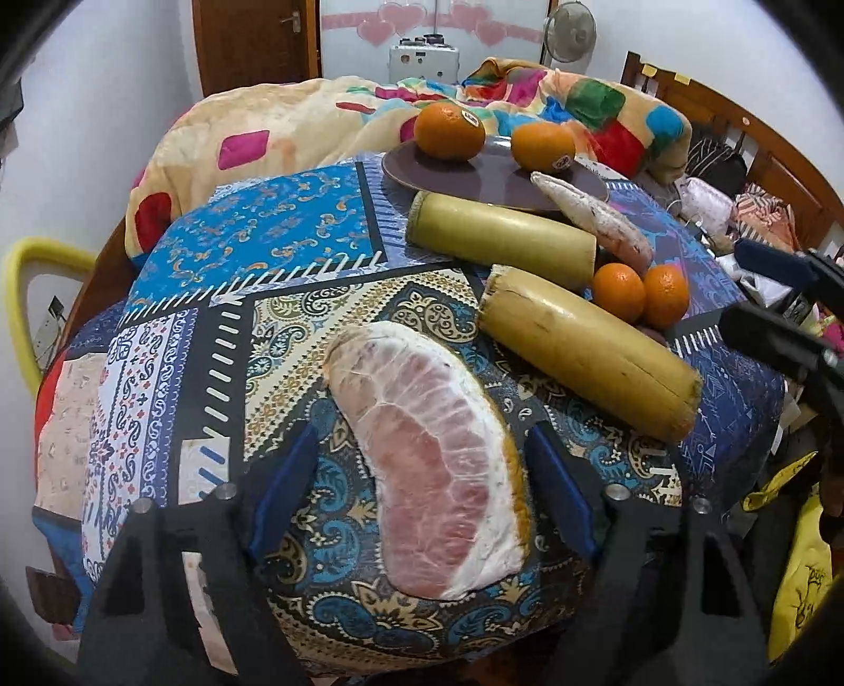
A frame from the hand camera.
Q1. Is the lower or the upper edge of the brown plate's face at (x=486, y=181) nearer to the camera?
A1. lower

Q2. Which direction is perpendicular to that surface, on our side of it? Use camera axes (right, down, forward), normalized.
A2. (0.02, -0.61, -0.79)

